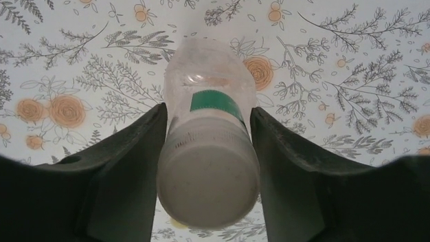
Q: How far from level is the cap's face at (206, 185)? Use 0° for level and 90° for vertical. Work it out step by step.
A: Normal (right, down, forward): x=0.02, y=0.35, z=-0.94
Up: x=0.05, y=0.42, z=-0.91
Result: 5 degrees
